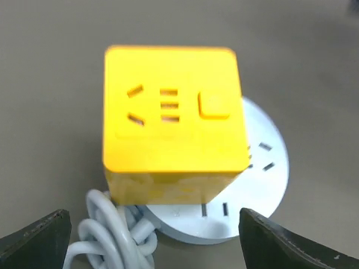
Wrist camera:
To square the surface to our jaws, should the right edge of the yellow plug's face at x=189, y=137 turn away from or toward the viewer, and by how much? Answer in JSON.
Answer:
{"turn": "toward", "degrees": 5}
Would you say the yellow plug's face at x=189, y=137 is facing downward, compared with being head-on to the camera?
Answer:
no
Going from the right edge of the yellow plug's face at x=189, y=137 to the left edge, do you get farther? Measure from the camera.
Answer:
no
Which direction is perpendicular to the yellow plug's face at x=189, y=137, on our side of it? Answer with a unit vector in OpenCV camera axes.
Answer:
(0.16, -0.37, -0.91)
